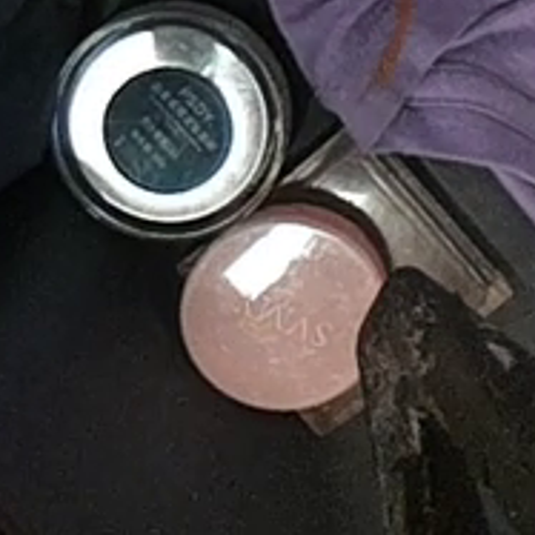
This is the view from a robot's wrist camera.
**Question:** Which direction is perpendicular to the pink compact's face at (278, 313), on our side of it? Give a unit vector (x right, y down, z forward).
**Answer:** [-0.10, 0.24, -0.97]

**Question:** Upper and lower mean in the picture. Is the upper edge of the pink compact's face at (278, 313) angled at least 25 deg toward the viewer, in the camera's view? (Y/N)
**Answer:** N

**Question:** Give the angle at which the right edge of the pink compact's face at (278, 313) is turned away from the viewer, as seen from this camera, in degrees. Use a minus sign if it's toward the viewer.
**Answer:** -5

